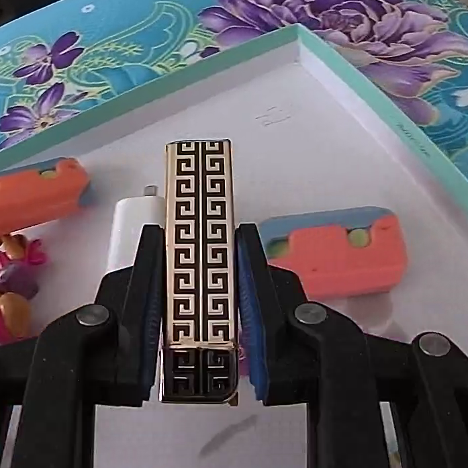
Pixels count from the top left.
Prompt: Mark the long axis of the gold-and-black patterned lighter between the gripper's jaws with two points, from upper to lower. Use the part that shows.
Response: (197, 140) and (203, 403)

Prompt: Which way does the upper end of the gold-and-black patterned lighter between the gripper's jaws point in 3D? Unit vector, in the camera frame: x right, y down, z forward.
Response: x=-0.06, y=-0.94, z=0.33

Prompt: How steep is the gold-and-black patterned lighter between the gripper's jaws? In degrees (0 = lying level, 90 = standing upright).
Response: 7°

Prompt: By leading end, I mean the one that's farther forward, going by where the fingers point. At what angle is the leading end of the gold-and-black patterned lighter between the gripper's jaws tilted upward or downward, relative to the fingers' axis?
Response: upward by 41°

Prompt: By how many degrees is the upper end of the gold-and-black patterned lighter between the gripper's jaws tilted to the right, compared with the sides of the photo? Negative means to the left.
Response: -1

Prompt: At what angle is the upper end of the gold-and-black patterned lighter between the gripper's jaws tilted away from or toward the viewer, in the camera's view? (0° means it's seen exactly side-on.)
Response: away from the viewer by 16°

